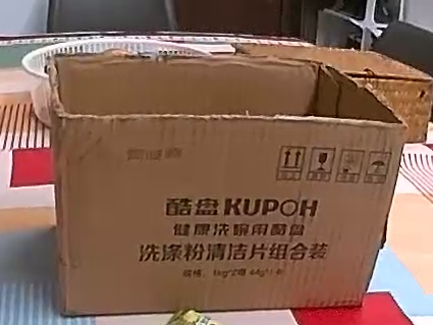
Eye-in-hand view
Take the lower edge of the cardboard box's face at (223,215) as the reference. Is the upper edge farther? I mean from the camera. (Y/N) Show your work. Normal (right, down, forward): [0.22, 0.43, -0.87]
Result: N
